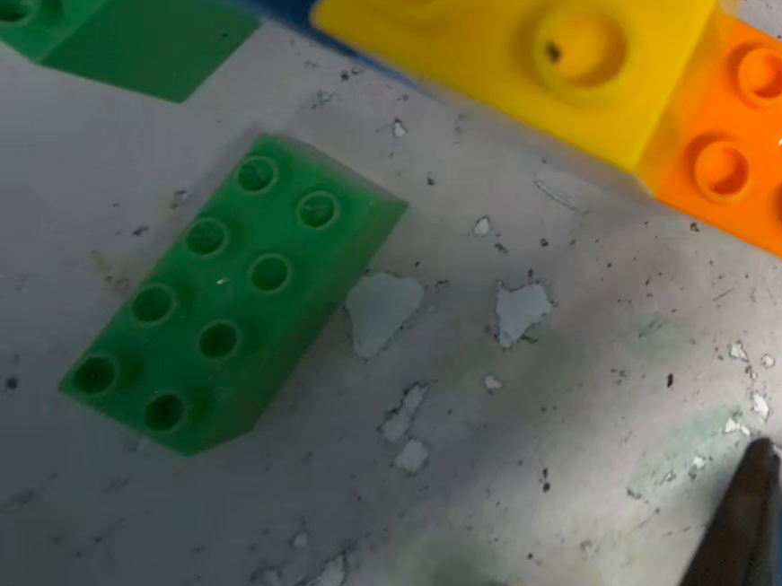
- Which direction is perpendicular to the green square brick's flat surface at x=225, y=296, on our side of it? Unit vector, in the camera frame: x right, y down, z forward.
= x=-0.39, y=0.01, z=-0.92
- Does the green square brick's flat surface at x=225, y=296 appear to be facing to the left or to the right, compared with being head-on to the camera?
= To the left
